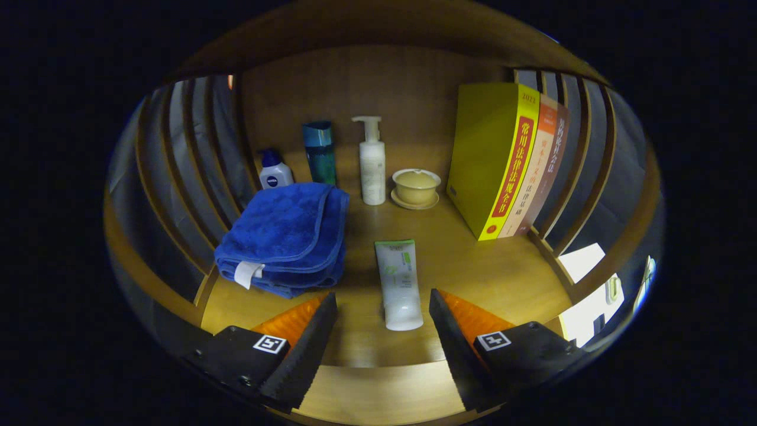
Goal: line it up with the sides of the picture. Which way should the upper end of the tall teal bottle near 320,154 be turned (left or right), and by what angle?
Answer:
turn it 10° right
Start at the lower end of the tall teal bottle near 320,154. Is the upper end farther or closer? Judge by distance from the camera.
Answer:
closer
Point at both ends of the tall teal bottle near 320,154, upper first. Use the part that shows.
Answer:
315,121 and 326,187
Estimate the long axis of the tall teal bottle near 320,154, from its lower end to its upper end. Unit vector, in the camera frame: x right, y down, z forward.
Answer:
x=0.02, y=-0.71, z=-0.71
